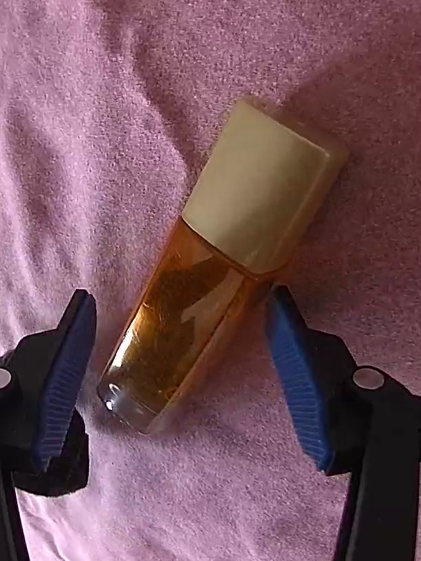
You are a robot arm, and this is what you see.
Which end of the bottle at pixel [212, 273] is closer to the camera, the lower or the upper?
the upper end
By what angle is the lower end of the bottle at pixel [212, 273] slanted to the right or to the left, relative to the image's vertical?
29° to the left
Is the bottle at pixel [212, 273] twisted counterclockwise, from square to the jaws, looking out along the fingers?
no
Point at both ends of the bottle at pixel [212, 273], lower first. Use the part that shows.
[125, 425] and [292, 117]
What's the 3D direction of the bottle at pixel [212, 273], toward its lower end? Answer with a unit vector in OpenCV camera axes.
x=-0.40, y=0.74, z=0.53
